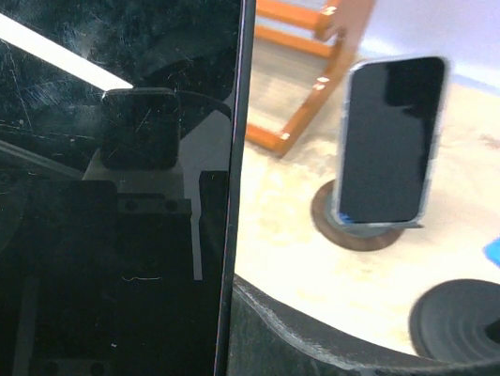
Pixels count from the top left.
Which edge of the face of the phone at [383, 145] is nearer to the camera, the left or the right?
Left.
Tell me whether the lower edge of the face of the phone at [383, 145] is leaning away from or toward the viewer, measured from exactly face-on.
Away.
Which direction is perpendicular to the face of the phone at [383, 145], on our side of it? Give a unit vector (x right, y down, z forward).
[0.08, 0.34, -0.94]
